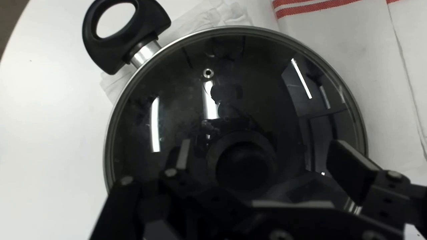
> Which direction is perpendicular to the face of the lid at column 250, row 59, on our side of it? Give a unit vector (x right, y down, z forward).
[0.01, 0.05, -1.00]
